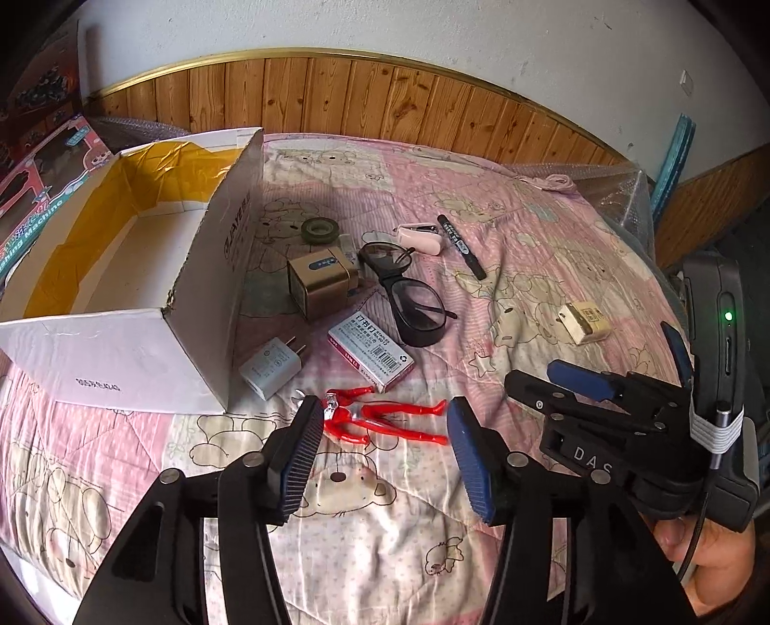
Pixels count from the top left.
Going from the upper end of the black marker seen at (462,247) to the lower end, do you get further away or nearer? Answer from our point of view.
nearer

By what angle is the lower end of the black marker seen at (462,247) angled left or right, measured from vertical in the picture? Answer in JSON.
{"direction": "right", "degrees": 35}

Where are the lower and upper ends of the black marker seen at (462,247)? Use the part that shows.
(484,279) and (439,215)

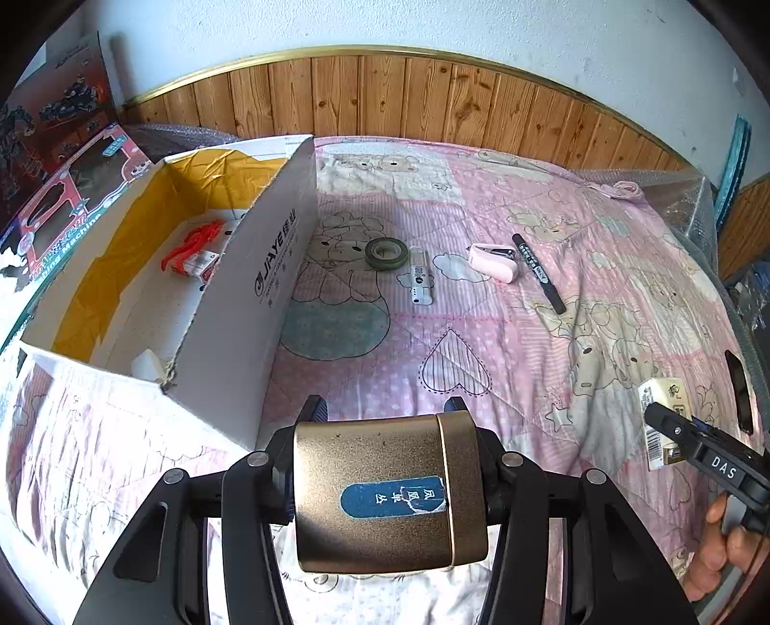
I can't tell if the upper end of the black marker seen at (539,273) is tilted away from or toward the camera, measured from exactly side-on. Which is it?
away

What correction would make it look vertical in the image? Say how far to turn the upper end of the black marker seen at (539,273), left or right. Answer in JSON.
{"turn": "right", "degrees": 32}

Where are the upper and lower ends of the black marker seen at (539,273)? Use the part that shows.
(514,234) and (563,313)

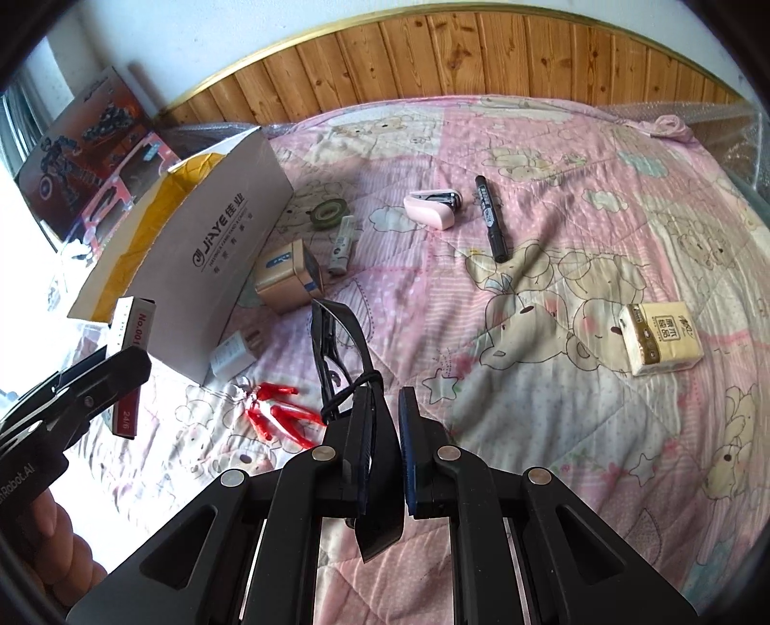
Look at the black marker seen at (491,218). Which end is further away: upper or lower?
upper

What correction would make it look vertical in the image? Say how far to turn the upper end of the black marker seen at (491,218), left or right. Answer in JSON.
{"turn": "right", "degrees": 15}

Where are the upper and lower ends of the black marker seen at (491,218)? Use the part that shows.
(478,175) and (502,263)

